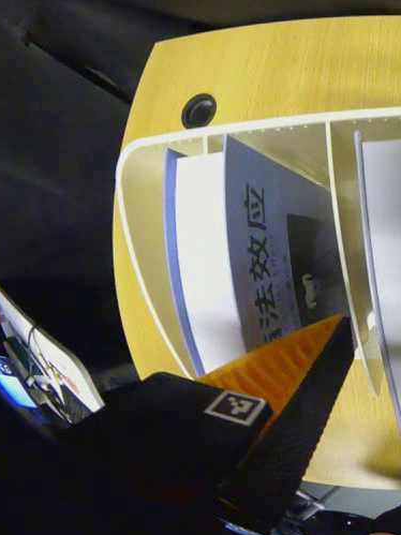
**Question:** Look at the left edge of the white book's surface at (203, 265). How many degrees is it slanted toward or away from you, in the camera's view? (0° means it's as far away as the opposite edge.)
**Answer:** 41° away from me

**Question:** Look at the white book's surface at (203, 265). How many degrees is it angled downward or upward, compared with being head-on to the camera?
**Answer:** 9° downward

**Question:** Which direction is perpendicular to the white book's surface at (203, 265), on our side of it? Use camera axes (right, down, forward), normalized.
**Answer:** (-0.65, 0.12, -0.75)

